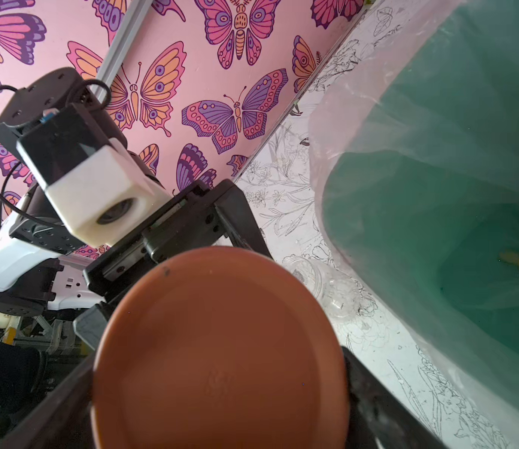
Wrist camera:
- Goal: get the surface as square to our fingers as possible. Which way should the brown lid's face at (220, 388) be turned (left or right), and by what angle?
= 0 deg.
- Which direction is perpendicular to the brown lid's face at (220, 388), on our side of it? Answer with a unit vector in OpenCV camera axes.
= (0.15, -0.21, -0.96)
